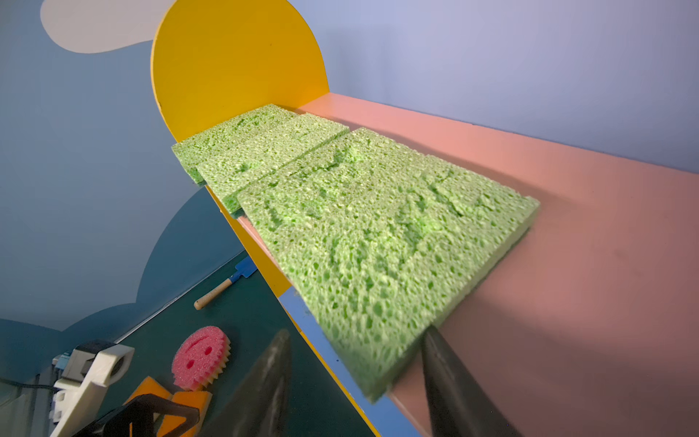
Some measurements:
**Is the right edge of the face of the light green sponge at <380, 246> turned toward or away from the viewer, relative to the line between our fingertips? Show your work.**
Normal (right, down, forward): (-0.17, -0.70, -0.70)
Line between the fingertips: (1.00, 0.00, 0.00)
Result: toward

